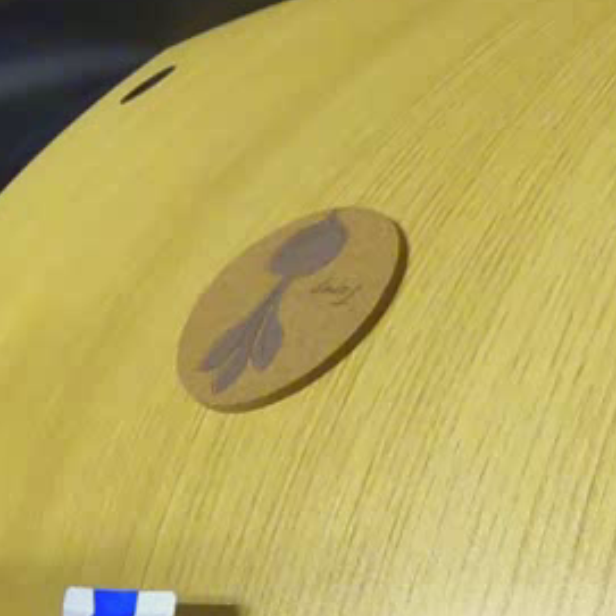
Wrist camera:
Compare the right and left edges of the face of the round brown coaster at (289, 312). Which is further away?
the left edge
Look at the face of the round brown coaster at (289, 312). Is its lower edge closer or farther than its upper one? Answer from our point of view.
closer
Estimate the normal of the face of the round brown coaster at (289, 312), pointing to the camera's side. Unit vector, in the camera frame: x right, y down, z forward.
x=-0.52, y=-0.59, z=-0.62
